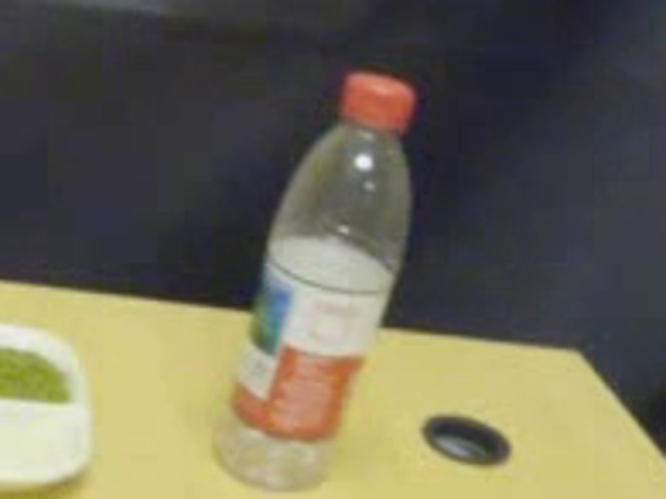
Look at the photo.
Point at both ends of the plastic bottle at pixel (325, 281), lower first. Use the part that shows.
(256, 485) and (386, 75)
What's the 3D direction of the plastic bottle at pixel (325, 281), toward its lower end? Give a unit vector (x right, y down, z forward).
x=-0.26, y=0.94, z=0.22
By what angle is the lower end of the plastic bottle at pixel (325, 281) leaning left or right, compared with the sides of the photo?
18° left.
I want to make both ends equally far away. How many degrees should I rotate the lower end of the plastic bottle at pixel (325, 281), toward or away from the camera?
Turn it 16° toward the camera.
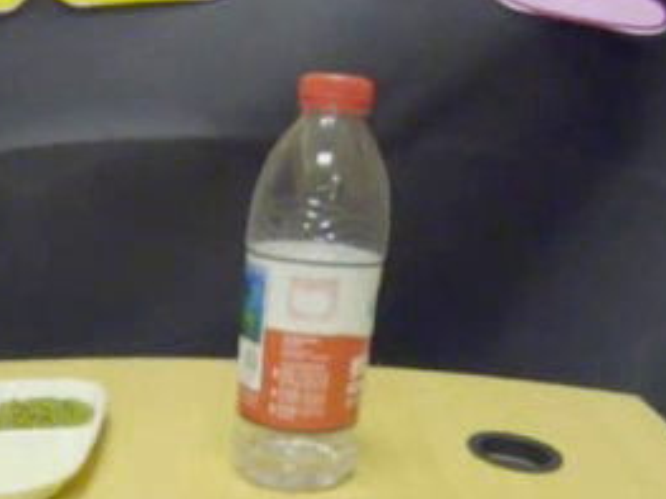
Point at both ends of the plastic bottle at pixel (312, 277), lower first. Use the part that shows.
(292, 489) and (334, 75)
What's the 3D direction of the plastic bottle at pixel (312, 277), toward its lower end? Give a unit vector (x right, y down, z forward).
x=-0.09, y=0.99, z=0.05
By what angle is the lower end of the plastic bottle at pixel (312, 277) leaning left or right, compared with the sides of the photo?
6° left.
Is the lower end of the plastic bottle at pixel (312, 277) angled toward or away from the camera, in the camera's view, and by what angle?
6° away.
